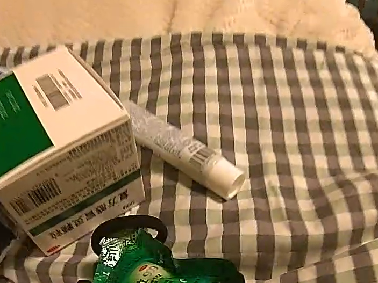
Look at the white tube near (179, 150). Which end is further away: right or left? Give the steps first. Ends: right (238, 193); left (118, 107)
Axis, left to right (right, down, forward): [0.72, 0.50, -0.49]
Result: left
